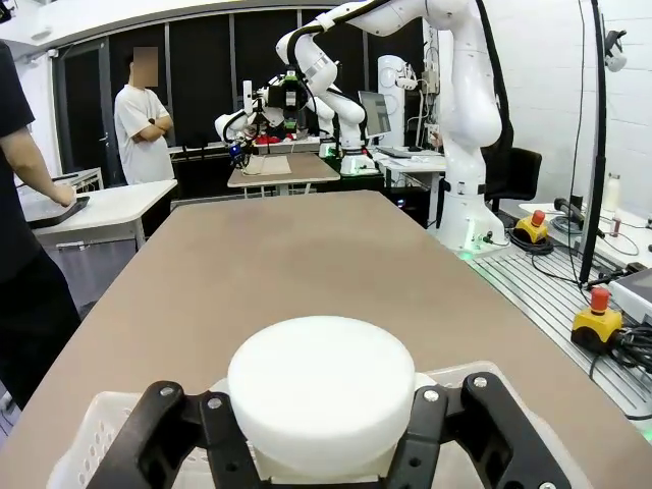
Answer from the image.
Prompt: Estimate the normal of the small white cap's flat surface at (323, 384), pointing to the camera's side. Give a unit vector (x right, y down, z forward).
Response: x=-0.04, y=-0.91, z=-0.40

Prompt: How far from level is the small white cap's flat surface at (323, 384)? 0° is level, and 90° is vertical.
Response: 4°

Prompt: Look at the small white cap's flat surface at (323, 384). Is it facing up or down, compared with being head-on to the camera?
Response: up

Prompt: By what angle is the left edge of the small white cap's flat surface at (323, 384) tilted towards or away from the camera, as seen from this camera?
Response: away from the camera by 4°

